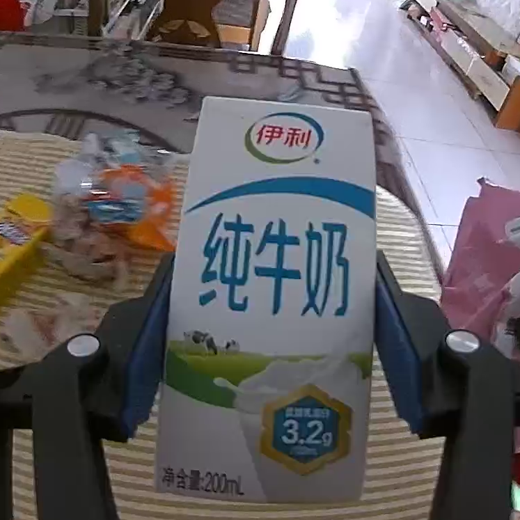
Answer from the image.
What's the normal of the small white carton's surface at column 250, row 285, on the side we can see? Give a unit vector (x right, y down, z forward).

x=-0.09, y=-0.17, z=-0.98

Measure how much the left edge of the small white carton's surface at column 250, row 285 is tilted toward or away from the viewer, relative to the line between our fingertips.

4° away

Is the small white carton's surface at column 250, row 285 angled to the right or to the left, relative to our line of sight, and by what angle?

7° left

